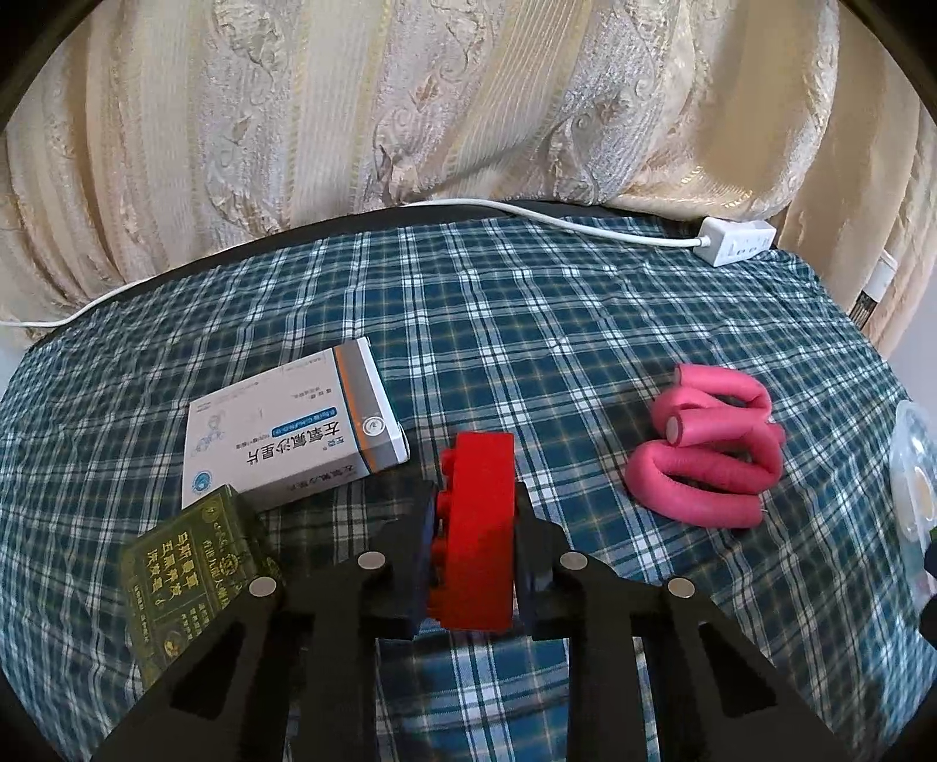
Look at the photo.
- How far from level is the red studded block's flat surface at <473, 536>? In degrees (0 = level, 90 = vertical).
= 4 degrees.
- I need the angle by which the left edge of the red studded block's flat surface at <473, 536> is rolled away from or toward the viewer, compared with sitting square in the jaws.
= 2 degrees away from the viewer.
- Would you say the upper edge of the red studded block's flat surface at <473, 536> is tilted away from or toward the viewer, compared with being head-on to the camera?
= Away from the viewer.
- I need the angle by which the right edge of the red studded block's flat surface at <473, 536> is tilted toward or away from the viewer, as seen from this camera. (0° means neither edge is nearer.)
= 0 degrees.
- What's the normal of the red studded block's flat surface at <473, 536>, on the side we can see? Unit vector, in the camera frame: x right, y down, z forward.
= (-0.02, -0.63, -0.78)
